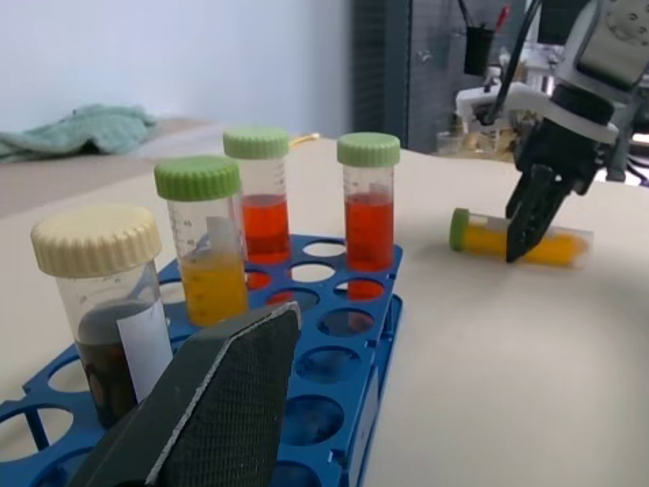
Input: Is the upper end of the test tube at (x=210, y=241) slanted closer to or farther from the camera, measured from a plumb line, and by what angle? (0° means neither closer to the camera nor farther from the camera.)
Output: closer by 5 degrees
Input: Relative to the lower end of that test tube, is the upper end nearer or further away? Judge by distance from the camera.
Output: nearer
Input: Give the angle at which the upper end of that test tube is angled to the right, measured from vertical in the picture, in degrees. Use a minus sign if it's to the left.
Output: -9
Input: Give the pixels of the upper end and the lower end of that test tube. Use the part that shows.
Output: (x=196, y=156) and (x=223, y=323)
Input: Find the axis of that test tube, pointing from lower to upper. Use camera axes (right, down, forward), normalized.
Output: (-0.03, -0.88, -0.47)
